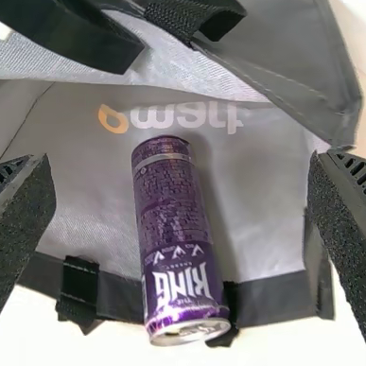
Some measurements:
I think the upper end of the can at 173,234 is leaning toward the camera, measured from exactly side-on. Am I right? no
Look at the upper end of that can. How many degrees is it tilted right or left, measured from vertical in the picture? 8 degrees left
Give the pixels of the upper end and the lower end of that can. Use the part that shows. 159,136 and 189,343
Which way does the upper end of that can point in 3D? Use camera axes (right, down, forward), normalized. (-0.15, -0.81, 0.57)
